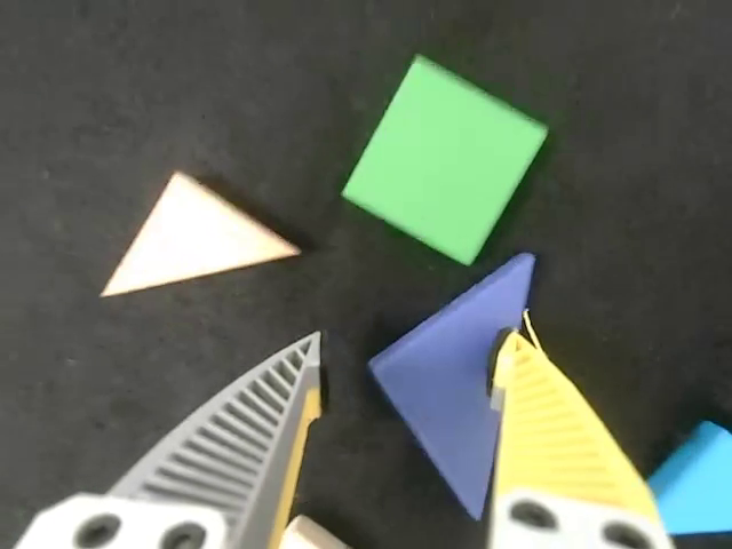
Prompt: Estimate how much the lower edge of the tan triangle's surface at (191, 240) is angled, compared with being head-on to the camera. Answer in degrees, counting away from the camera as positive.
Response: 1

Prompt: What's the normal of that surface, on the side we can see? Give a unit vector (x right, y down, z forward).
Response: x=-0.04, y=0.09, z=-1.00

